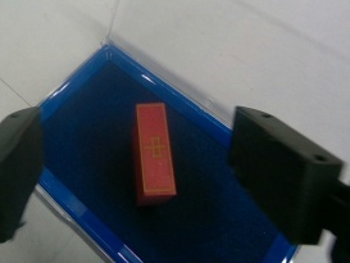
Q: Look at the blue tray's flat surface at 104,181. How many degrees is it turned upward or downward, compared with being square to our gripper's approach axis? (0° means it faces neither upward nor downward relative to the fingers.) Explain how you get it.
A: Normal (right, down, forward): (0.19, -0.35, -0.92)
Fingers: (-0.21, -0.38, 0.90)
Result: up by 43°
